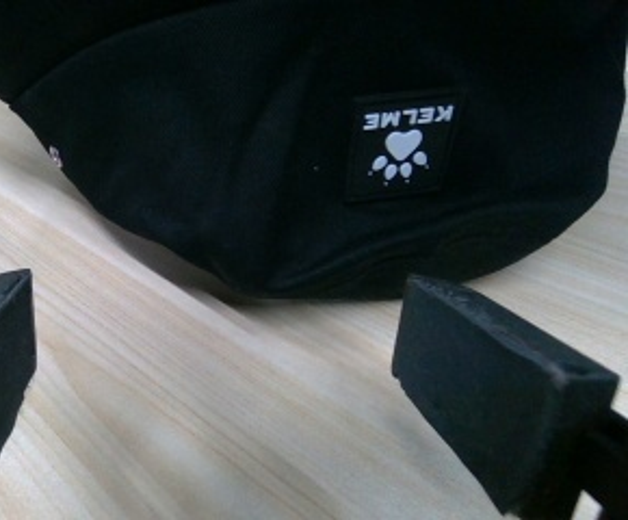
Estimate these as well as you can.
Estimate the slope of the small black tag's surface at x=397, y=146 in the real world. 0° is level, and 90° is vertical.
76°.

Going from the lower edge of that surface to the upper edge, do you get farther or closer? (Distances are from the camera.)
Closer.

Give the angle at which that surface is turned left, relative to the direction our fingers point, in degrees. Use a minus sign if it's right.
-8

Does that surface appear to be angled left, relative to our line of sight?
No.

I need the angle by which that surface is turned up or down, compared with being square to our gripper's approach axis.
Down by 13°.

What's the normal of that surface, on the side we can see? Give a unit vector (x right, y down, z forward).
x=0.38, y=0.51, z=-0.77

